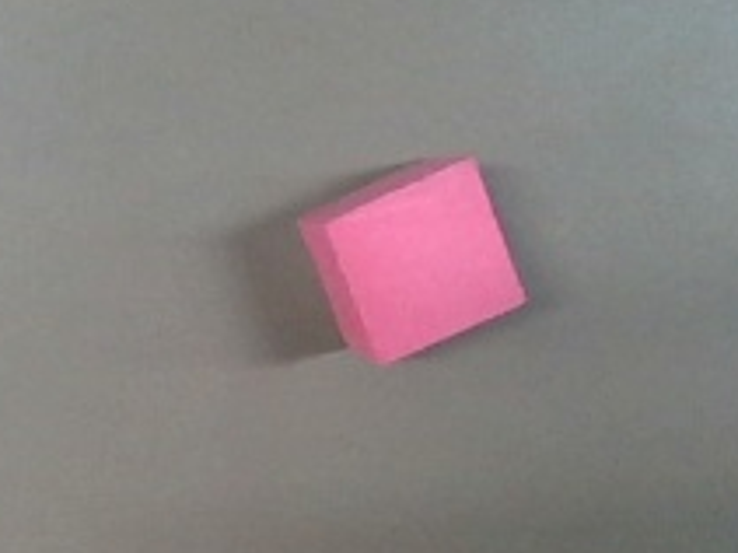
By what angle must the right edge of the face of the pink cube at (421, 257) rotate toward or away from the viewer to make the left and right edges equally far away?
turn it toward the viewer by 12 degrees
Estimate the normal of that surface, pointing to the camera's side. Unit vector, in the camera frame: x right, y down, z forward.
x=0.17, y=0.08, z=-0.98
